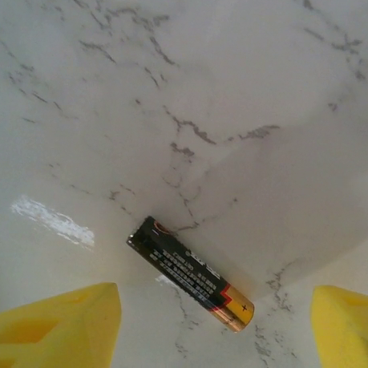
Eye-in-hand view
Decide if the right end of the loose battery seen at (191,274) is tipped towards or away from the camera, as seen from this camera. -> away
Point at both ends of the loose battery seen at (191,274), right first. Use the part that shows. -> (248,323) and (136,227)
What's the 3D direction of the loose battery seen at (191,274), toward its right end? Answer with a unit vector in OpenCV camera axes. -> [0.73, 0.68, 0.09]
